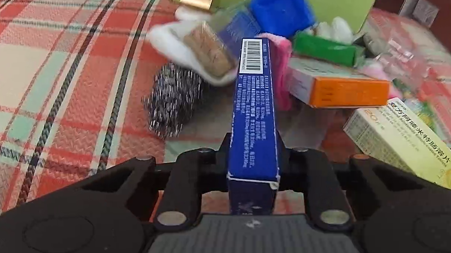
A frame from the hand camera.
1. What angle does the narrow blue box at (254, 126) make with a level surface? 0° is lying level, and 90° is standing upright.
4 degrees
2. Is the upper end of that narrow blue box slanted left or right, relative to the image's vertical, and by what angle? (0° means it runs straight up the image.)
0 degrees
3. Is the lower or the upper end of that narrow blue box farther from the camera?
the upper end
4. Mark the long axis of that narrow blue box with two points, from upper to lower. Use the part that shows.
(255, 37) and (254, 215)
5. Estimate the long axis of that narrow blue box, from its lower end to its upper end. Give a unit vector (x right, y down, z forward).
x=0.08, y=-0.72, z=0.69
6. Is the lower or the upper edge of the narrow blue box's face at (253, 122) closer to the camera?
the lower edge
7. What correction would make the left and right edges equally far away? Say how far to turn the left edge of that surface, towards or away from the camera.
0 degrees
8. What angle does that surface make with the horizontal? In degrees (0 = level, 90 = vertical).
16 degrees
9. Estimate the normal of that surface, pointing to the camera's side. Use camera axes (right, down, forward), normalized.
x=-0.06, y=-0.72, z=-0.70
